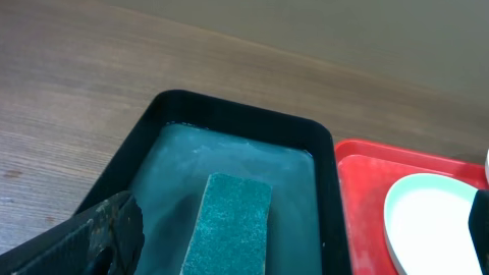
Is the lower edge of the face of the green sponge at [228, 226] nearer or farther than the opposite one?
nearer

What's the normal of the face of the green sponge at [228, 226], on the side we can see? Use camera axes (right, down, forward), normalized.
x=0.18, y=-0.74, z=-0.65

